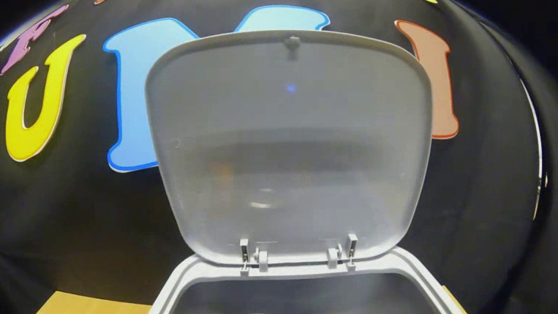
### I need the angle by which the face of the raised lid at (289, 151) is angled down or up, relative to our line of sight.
13 degrees down.

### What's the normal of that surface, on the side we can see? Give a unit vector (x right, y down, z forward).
x=0.02, y=0.25, z=-0.97

